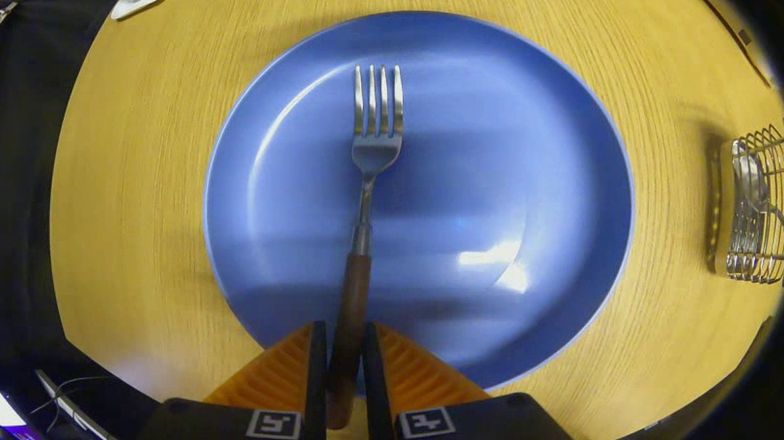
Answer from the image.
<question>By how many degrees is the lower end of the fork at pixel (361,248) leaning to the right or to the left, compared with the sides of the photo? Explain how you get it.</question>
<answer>Ends: lower (331,429); upper (385,64)
Result: To the left by 8°</answer>
